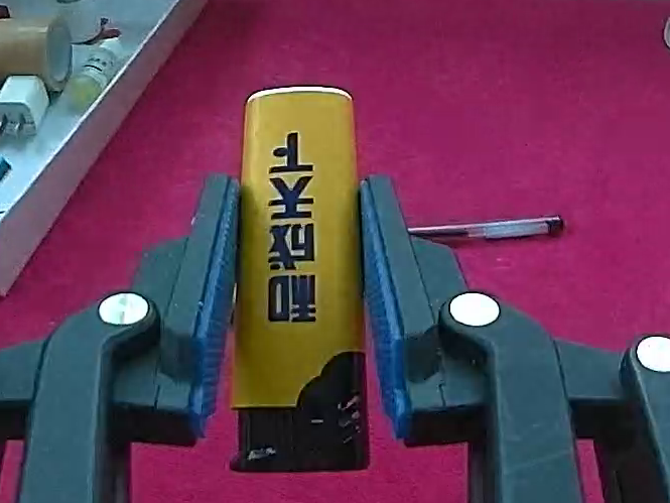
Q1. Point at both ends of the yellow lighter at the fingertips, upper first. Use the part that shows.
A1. <296, 87> and <300, 472>

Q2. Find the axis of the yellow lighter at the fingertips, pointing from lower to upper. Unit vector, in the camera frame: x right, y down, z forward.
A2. (-0.03, -0.96, 0.28)

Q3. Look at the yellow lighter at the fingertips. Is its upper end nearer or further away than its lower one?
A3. Further away.

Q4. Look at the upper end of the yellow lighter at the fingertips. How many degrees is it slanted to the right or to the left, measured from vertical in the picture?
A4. 1° left.

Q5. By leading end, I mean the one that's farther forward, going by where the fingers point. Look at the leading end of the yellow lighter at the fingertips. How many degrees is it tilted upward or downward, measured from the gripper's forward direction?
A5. 38° up.

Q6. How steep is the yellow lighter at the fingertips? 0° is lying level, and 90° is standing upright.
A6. 21°.

